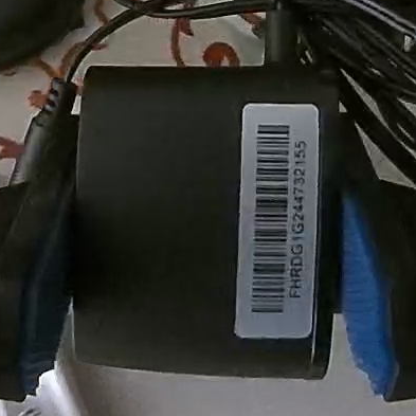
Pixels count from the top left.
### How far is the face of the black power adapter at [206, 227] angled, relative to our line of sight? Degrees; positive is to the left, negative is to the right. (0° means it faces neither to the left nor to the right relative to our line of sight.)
5

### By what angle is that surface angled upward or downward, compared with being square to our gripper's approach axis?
Up by 33 degrees

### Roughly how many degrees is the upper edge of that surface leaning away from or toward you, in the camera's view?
Toward by 5 degrees

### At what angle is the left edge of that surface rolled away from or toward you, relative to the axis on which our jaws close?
Away by 6 degrees

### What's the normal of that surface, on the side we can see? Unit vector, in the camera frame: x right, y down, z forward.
[-0.09, 0.06, -0.99]

